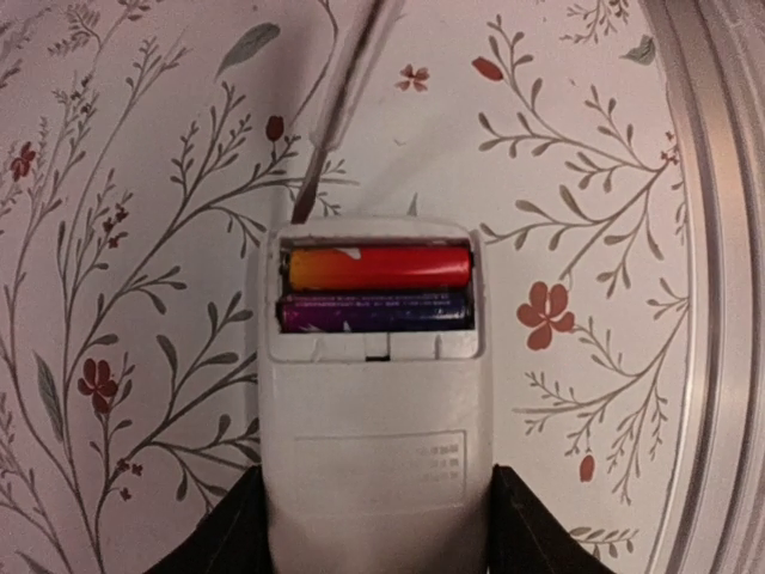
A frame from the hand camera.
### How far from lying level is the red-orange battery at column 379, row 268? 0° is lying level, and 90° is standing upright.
1°

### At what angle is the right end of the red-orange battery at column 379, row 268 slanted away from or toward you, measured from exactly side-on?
4° away

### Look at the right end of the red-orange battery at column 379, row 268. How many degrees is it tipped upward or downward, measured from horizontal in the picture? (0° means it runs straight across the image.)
2° up

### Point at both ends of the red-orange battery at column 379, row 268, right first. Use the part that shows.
column 470, row 266 and column 288, row 271

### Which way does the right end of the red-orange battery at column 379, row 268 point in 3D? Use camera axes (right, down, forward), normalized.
(1.00, -0.03, 0.07)

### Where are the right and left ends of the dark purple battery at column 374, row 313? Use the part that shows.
column 470, row 314 and column 279, row 311

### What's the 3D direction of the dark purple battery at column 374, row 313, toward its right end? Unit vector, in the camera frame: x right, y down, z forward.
(1.00, 0.02, 0.06)

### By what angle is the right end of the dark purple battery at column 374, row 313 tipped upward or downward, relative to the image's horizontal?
1° down

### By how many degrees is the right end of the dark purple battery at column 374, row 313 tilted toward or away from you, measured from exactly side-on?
3° away

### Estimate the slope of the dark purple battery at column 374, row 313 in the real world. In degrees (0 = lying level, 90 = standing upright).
0°

